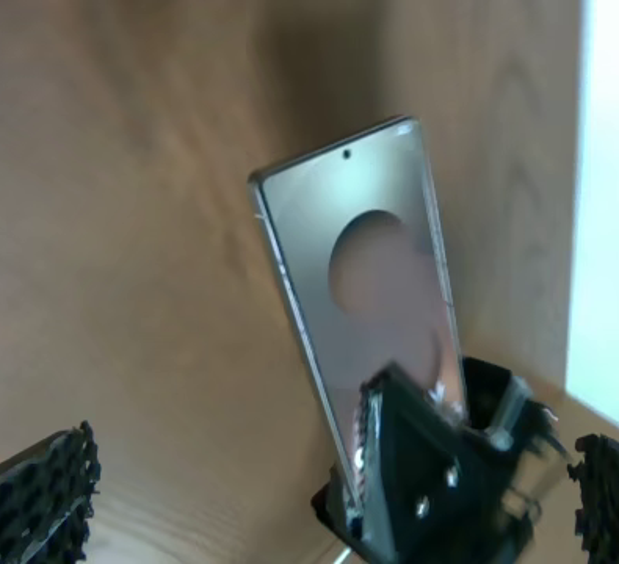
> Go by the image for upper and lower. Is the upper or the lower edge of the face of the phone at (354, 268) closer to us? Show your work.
Normal (right, down, forward): (0.54, 0.18, -0.82)
Result: the upper edge
